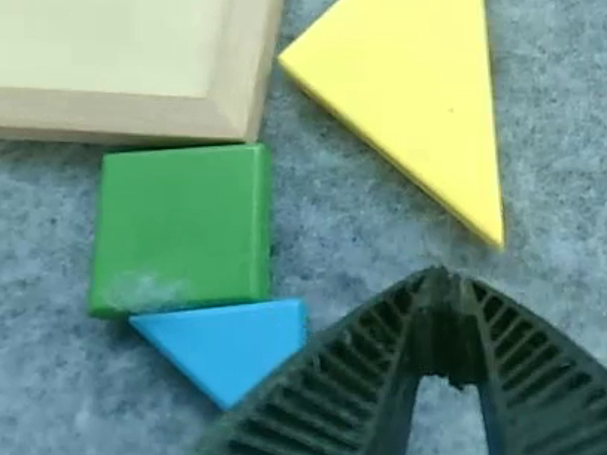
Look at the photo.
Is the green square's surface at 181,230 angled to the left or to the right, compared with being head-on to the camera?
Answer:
to the left
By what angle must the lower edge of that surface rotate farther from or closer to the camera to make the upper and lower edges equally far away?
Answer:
turn it 15 deg farther from the camera
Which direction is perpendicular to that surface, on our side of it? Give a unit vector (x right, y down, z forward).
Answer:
(-0.24, -0.24, -0.94)
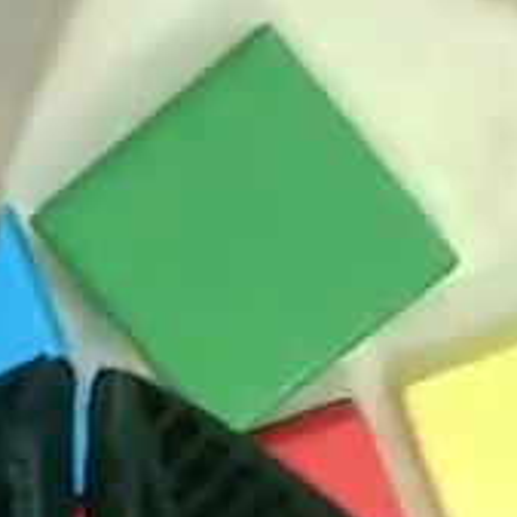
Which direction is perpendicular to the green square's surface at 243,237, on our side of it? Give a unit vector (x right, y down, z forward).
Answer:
(0.01, 0.22, -0.98)
